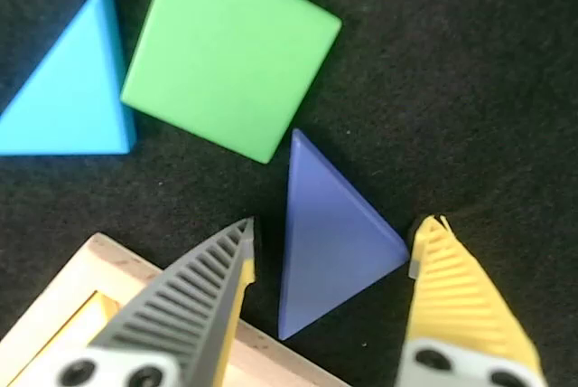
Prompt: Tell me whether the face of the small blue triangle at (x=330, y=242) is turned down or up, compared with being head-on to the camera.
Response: down

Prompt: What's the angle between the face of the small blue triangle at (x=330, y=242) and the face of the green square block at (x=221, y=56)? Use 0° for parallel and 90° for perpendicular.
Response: 1°

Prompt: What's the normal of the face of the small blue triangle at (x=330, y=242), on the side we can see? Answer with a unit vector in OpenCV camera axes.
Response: [0.02, 0.47, -0.88]

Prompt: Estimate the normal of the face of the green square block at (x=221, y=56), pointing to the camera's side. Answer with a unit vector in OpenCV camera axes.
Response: [0.01, 0.48, -0.88]

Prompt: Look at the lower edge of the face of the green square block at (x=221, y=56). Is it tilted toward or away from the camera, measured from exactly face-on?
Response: away

